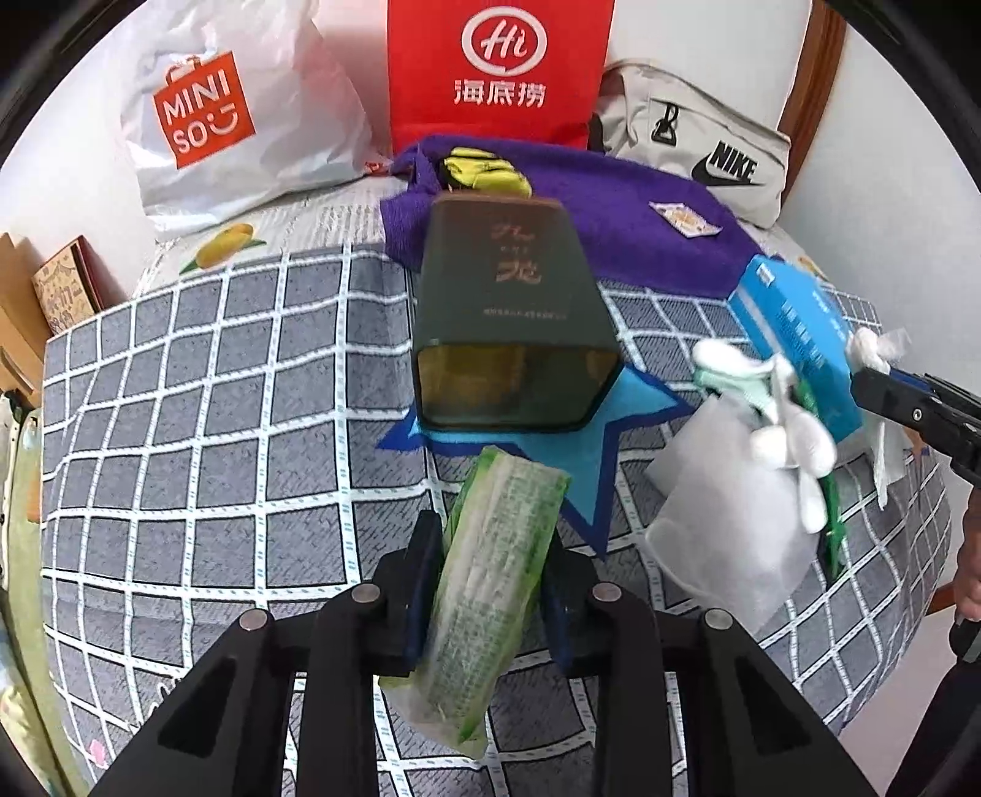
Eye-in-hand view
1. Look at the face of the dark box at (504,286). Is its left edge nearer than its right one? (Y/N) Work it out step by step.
Normal (right, down, forward): (0.09, -0.54, -0.84)
Result: Y
